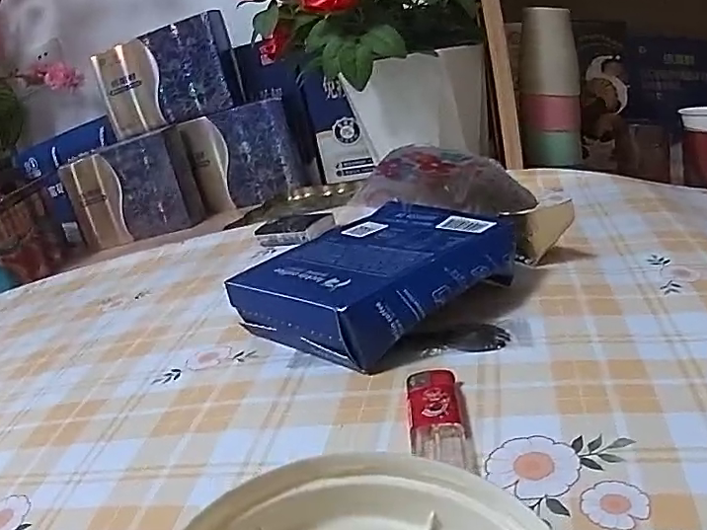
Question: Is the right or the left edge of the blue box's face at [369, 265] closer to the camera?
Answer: right

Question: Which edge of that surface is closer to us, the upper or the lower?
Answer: lower

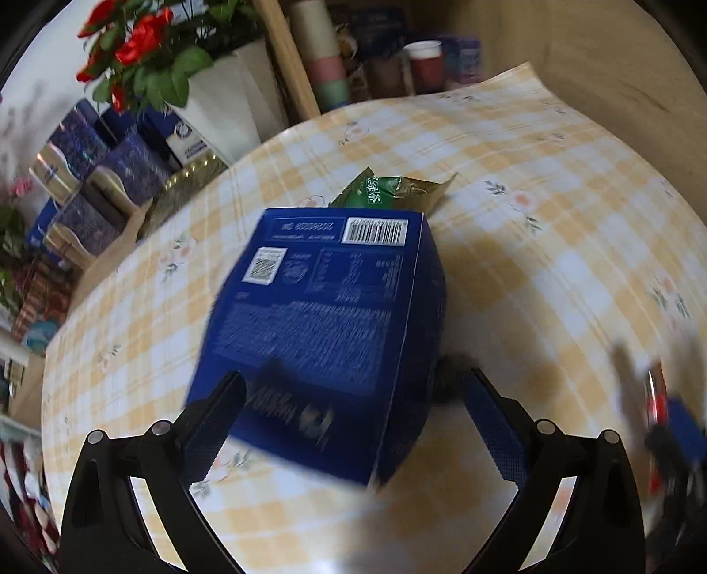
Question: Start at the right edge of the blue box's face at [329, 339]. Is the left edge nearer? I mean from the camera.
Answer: no

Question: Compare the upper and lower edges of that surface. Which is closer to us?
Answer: lower

